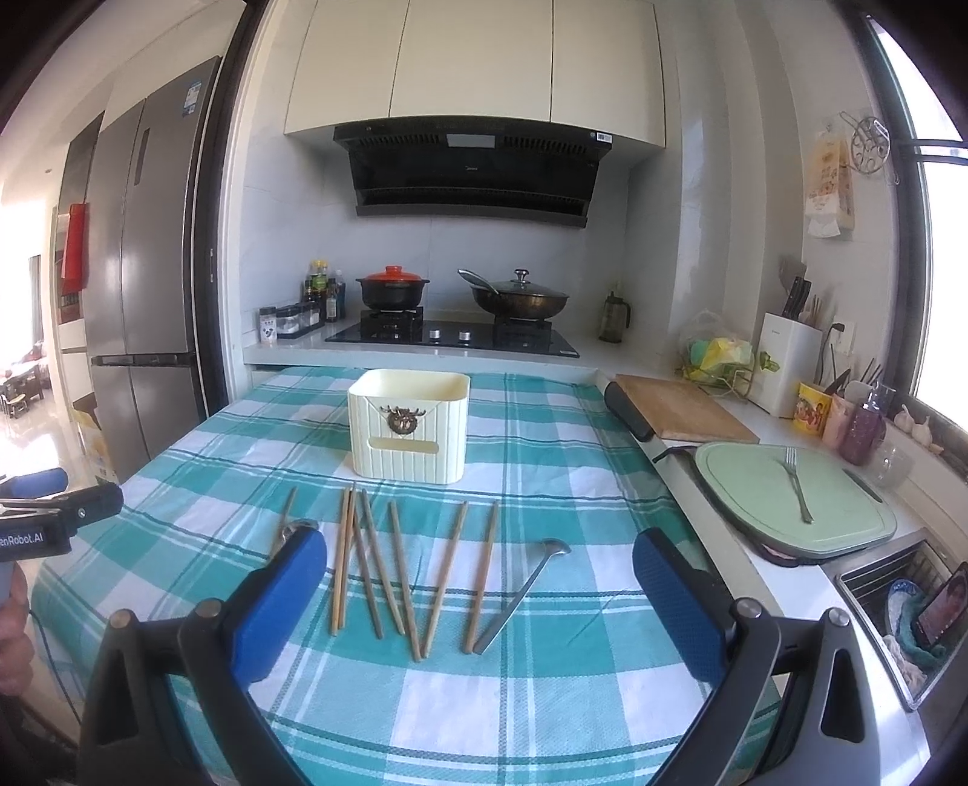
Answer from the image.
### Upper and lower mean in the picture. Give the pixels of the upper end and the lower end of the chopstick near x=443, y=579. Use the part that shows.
x=464, y=500 and x=423, y=657

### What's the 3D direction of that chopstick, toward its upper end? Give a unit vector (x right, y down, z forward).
[0.10, -0.32, 0.94]

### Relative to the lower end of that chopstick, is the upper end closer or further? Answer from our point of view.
Further.

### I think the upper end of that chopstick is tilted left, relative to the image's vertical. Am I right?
No.

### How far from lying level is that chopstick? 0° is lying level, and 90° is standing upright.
1°.

